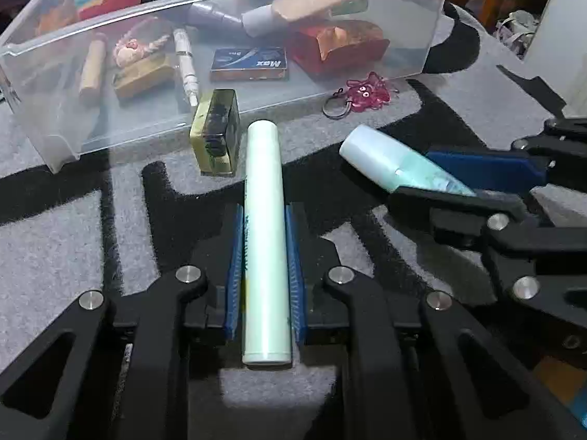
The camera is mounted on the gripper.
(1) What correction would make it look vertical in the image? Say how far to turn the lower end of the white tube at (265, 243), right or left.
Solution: turn it 2° left
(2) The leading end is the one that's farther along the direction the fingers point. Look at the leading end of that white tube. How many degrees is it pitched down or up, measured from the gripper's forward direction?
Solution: 26° up
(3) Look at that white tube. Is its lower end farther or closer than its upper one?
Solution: closer
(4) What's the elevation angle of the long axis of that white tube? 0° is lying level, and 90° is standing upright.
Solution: 3°
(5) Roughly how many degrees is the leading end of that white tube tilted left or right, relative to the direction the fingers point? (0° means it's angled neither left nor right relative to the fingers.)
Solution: 2° left
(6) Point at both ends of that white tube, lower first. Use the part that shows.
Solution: (269, 364) and (260, 120)
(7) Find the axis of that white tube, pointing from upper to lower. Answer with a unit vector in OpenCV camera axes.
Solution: x=0.09, y=0.83, z=-0.54
